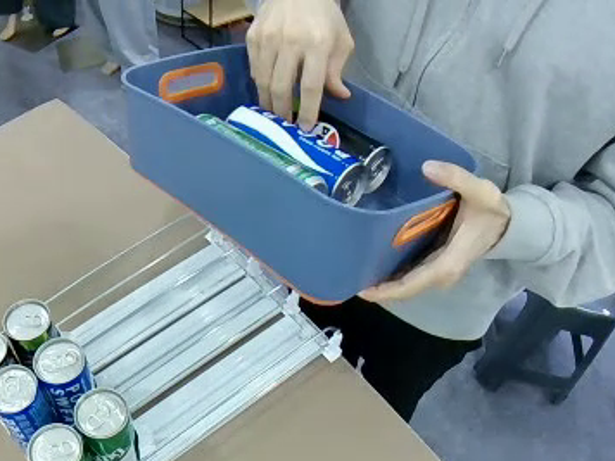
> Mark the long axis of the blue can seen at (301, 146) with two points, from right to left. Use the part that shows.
(368, 187) and (233, 108)
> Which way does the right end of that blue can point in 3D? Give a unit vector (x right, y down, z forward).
[0.77, 0.52, -0.37]
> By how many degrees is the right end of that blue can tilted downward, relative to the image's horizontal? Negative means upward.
30
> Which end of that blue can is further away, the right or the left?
the left end
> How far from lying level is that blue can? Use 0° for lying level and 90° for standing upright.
3 degrees
